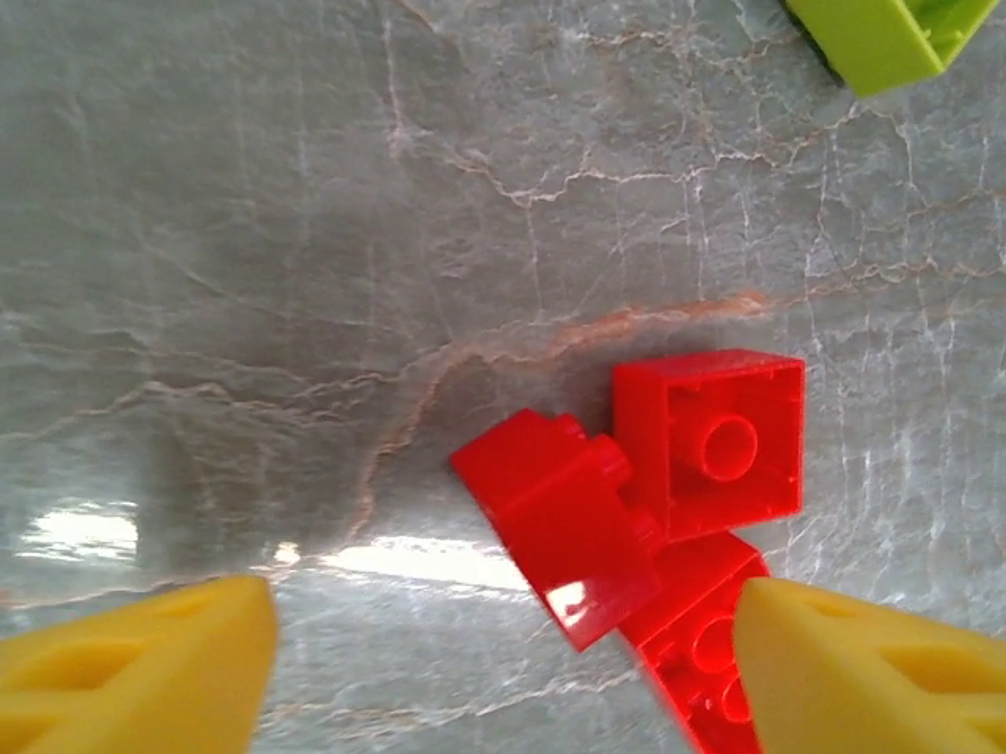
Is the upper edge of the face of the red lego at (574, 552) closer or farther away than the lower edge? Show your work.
Normal (right, down, forward): x=0.30, y=0.17, z=-0.94
Result: closer

